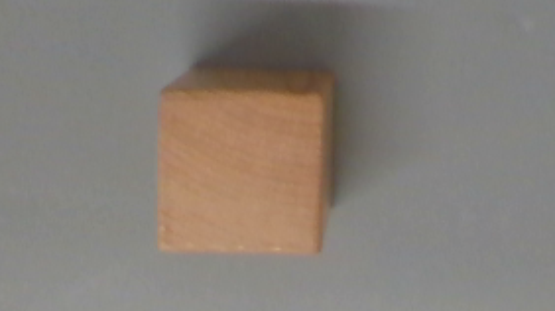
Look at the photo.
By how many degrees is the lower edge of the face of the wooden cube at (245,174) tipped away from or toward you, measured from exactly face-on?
11 degrees away from me
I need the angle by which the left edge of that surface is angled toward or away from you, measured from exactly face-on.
8 degrees away from me
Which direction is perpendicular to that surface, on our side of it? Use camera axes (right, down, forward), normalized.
x=-0.11, y=0.18, z=-0.98
